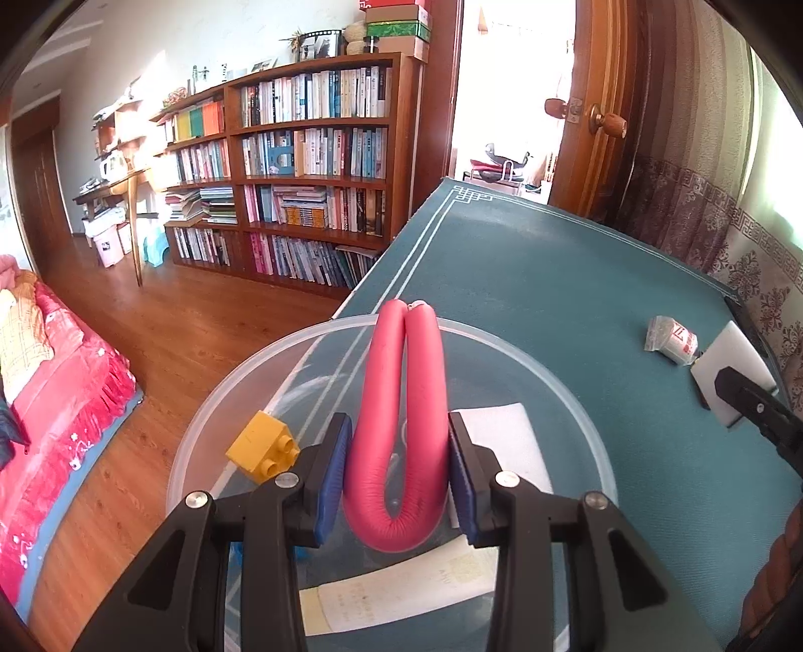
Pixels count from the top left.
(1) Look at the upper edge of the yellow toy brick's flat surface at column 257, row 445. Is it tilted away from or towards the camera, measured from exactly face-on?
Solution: Away from the camera.
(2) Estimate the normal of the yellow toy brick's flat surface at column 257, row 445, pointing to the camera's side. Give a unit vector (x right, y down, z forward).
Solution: (0.08, -0.72, -0.69)
